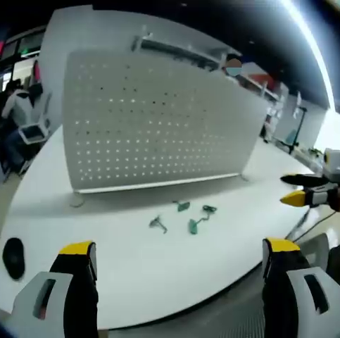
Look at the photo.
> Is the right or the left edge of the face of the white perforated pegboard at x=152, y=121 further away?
The right edge.
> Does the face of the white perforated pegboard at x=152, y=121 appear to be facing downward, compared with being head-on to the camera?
Yes.
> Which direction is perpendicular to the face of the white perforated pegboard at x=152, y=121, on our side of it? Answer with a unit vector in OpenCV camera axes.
[0.40, 0.53, -0.74]
